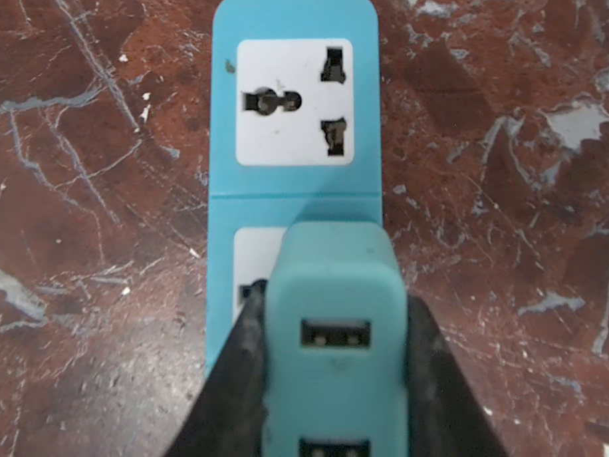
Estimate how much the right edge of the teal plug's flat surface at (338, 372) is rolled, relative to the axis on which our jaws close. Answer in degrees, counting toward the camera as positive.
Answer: 0
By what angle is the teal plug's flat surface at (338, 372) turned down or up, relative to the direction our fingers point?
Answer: Up by 29°.
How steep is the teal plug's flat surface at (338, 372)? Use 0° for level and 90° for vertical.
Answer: 5°.
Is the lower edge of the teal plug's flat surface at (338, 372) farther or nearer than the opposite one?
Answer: Farther.
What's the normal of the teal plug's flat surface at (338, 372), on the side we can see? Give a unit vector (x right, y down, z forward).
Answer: (-0.04, 0.29, -0.96)
